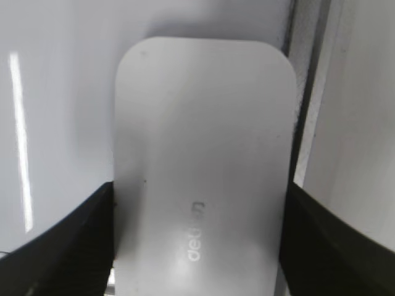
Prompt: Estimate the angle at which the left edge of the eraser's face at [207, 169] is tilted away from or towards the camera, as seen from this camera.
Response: 0°.

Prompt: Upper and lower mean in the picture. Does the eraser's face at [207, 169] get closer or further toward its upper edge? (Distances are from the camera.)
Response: Closer.

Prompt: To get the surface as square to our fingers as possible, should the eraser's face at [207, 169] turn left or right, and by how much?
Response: Turn it 3° right.

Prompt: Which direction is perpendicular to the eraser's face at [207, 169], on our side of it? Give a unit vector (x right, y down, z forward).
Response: (-0.03, 0.15, -0.99)

